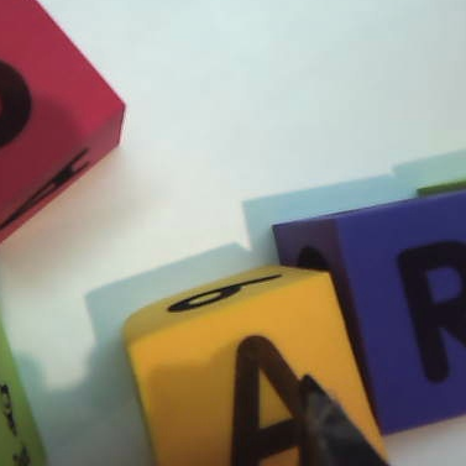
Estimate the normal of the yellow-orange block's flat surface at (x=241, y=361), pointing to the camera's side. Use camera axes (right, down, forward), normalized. [0.22, 0.01, -0.98]
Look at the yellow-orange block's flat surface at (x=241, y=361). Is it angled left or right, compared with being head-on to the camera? right
